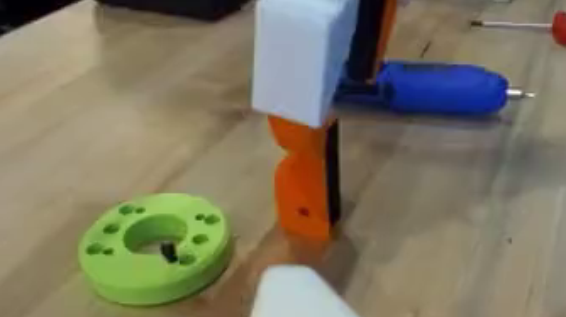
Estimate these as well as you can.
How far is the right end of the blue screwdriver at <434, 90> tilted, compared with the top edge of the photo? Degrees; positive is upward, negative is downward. 0
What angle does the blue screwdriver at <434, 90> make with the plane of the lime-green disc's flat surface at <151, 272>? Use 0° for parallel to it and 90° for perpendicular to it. 4 degrees
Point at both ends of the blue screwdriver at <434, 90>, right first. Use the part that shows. <533, 90> and <336, 89>
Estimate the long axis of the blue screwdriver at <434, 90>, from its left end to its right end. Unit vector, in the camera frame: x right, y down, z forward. [0.96, 0.00, -0.27]
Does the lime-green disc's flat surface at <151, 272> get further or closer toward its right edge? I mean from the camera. closer
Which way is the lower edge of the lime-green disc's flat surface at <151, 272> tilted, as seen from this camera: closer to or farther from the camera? closer
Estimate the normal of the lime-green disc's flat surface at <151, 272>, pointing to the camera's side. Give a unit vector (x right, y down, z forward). [-0.08, -0.82, -0.56]
